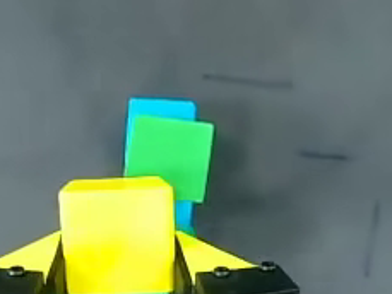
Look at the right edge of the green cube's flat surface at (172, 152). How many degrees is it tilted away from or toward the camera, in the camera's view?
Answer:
Away by 3 degrees.
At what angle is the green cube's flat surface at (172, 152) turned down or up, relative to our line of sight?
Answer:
Down by 2 degrees.
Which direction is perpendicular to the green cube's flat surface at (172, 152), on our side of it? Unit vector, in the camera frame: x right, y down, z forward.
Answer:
(0.11, 0.02, -0.99)
